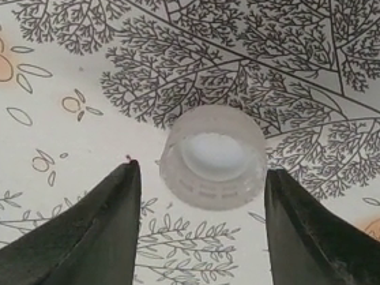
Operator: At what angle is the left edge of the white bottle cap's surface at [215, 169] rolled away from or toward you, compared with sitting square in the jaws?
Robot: 3° away from me
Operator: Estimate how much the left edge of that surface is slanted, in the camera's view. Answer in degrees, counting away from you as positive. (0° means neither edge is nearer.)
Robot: 2
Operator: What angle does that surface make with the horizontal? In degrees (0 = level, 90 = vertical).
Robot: 12°
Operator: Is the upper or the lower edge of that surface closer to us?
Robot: The upper edge
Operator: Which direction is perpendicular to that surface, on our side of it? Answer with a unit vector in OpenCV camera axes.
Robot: x=-0.08, y=0.43, z=-0.90
